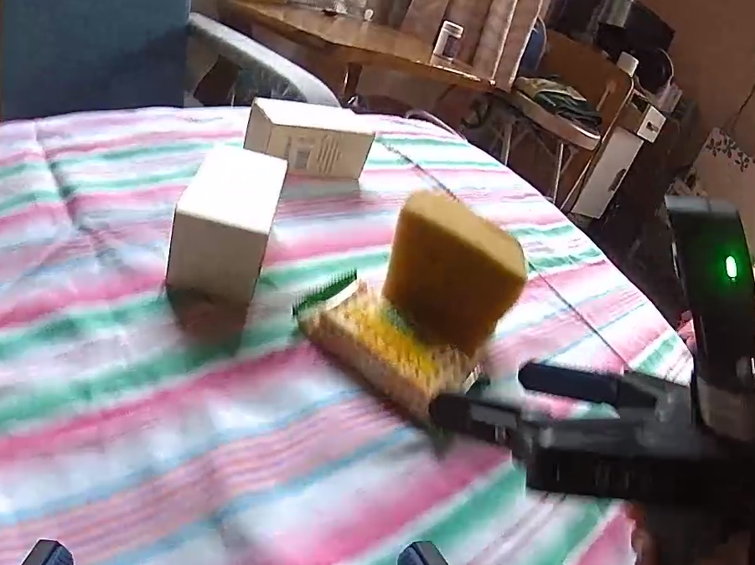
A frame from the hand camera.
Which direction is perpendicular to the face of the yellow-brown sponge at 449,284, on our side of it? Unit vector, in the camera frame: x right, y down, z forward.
x=-0.23, y=0.45, z=-0.87
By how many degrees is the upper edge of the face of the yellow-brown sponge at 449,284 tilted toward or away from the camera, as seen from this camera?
26 degrees toward
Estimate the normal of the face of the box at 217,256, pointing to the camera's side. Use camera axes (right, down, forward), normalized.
x=0.07, y=0.55, z=-0.83
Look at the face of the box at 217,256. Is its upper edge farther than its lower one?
No
